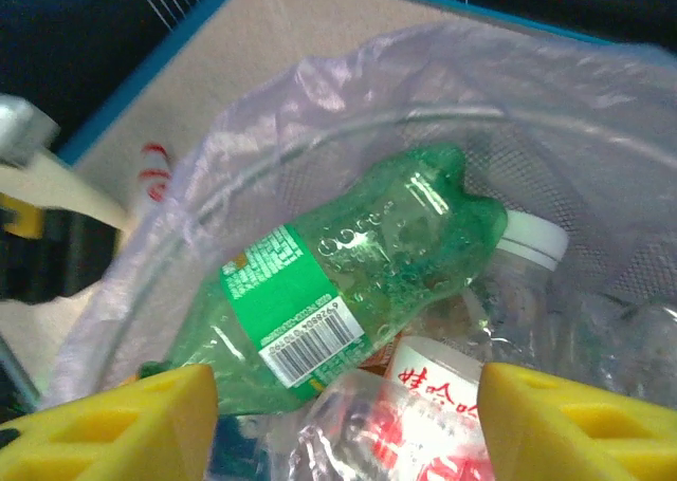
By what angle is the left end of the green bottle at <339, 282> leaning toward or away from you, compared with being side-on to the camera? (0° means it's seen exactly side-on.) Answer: toward by 6 degrees
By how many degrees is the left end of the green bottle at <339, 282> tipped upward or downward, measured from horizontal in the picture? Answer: down by 36 degrees
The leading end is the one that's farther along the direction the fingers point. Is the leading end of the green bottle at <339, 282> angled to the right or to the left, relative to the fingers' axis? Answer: right
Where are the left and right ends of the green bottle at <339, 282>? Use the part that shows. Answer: <187, 390> and <482, 178>
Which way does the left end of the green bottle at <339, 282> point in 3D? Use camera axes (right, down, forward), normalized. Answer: [-0.81, 0.57, -0.14]
